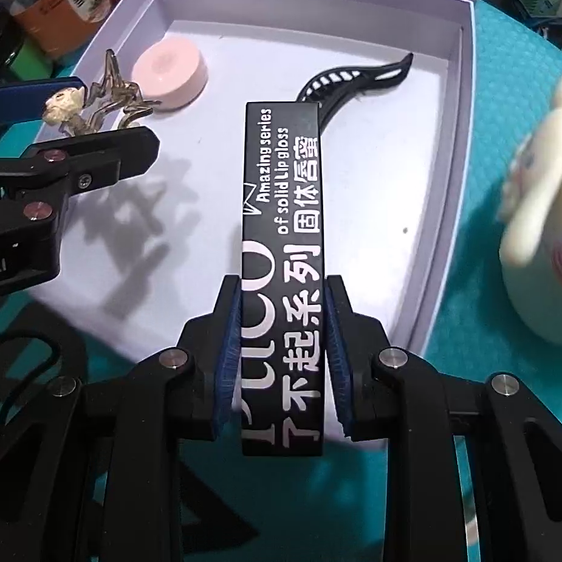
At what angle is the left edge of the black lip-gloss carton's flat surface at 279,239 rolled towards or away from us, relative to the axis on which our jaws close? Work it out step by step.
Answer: Normal (right, down, forward): x=-0.06, y=-0.05, z=-1.00
Line between the fingertips: x=1.00, y=0.00, z=0.00
Result: 3° away from us
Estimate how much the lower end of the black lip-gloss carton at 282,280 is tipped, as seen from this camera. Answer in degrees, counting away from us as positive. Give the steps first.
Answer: Ends: lower 285,457; upper 280,101
Axis, upper to lower (right, down, forward): x=0.01, y=1.00, z=-0.06
Result: -4
